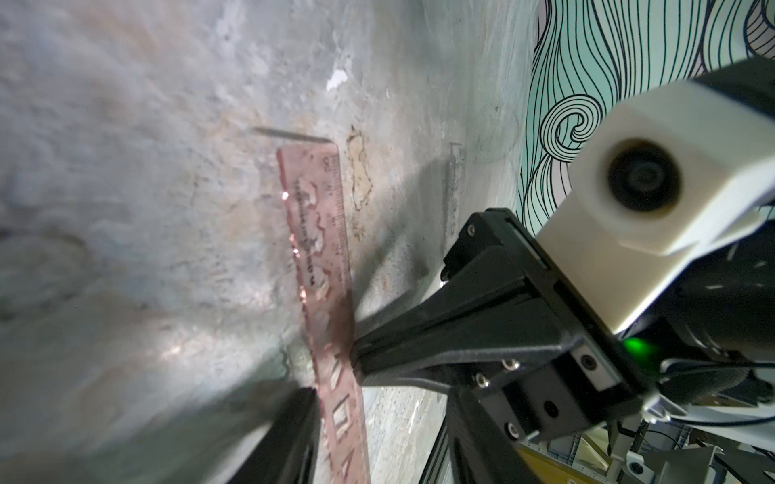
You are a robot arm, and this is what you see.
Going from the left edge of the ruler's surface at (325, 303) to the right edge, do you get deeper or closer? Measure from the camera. Deeper.
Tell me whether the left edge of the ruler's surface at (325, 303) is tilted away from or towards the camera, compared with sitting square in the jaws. Towards the camera.
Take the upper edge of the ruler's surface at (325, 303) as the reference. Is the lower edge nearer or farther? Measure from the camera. Farther.
